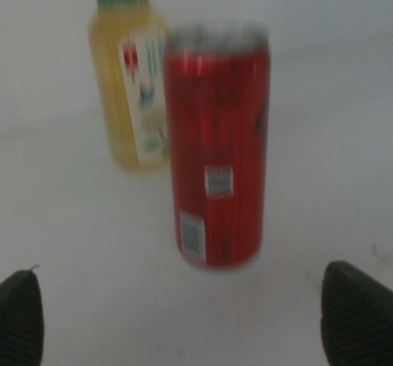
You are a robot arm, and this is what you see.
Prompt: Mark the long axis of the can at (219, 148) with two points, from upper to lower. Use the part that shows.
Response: (221, 24) and (218, 267)

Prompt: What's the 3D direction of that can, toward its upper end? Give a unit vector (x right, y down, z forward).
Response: x=-0.02, y=-0.83, z=-0.55

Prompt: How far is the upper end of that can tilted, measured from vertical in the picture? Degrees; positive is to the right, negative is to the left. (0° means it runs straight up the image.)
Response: 1

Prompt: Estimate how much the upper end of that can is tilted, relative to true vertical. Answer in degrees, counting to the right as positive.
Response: 3

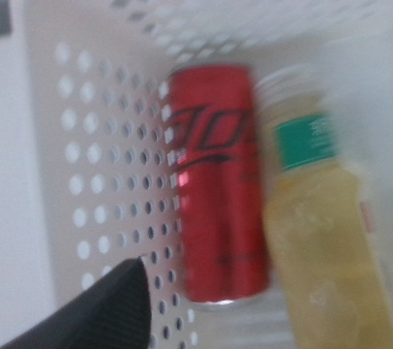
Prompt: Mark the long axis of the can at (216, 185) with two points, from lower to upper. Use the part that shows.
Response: (226, 307) and (205, 64)

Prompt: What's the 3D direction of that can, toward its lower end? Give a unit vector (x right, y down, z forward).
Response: x=0.09, y=1.00, z=-0.02

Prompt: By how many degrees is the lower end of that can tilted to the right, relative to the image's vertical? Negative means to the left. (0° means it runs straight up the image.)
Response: 5

